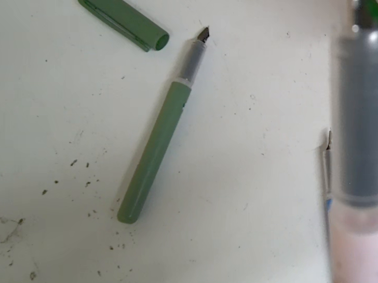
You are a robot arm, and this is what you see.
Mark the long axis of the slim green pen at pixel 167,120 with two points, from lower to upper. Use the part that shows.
124,222 and 207,27

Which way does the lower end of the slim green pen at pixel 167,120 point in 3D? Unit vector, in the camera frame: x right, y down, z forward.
x=-0.34, y=0.92, z=-0.21

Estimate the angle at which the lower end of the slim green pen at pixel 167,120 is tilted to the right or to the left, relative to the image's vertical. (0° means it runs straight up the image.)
To the left by 23°

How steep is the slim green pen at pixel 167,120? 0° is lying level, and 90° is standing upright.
0°

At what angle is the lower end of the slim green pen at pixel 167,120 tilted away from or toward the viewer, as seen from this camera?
Toward the viewer by 14°

